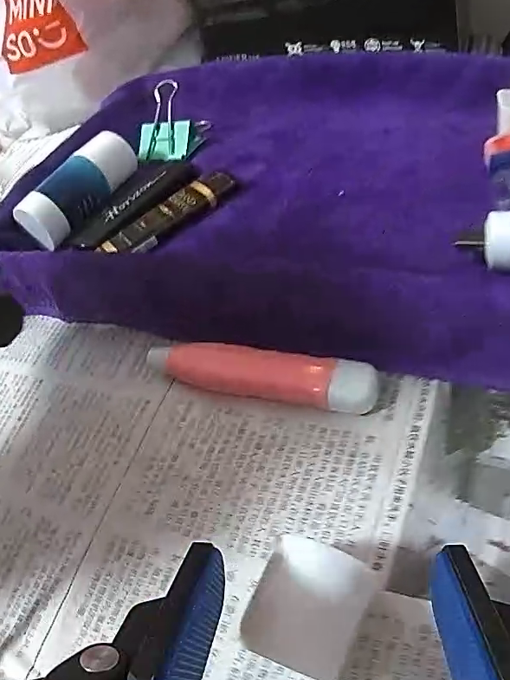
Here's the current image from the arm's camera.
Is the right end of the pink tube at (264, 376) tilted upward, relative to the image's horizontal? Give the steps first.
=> Ends: right (381, 394); left (146, 359)
Result: Nope
